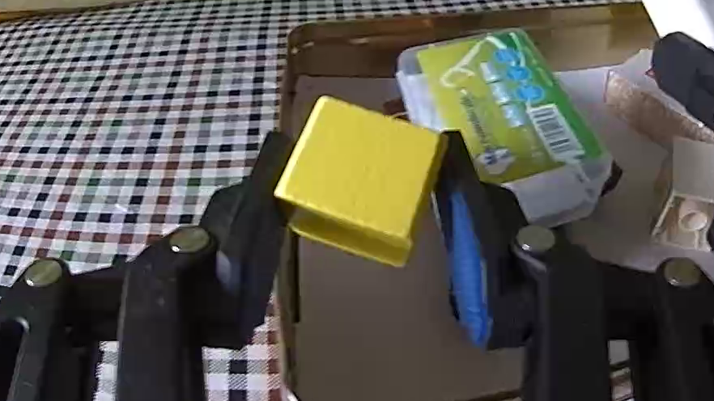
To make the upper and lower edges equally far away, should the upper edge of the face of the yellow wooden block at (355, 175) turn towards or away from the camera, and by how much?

Turn it 20 deg towards the camera

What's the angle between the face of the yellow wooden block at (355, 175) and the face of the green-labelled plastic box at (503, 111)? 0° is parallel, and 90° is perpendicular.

21 deg

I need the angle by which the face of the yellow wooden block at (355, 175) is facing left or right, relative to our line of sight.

1 deg left

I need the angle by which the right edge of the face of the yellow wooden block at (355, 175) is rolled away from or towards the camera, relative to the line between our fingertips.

1 deg towards the camera

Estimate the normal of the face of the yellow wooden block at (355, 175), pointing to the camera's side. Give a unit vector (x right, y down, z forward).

[-0.01, -0.30, -0.95]

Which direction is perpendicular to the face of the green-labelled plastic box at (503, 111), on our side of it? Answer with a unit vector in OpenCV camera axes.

[-0.13, -0.61, -0.78]

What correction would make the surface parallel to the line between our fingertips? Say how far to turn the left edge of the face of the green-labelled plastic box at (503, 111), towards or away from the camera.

Turn it 8 deg towards the camera

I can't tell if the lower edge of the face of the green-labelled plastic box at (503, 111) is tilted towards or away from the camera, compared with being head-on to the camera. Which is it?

Towards the camera

